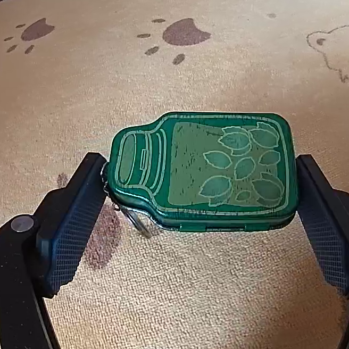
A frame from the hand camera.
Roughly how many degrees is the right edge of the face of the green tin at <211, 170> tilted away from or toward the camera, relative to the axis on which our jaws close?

0 degrees

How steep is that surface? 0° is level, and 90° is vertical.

10 degrees

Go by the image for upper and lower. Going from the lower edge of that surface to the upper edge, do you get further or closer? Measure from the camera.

Further

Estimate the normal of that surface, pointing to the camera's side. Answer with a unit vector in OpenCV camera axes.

[-0.05, -0.38, -0.92]

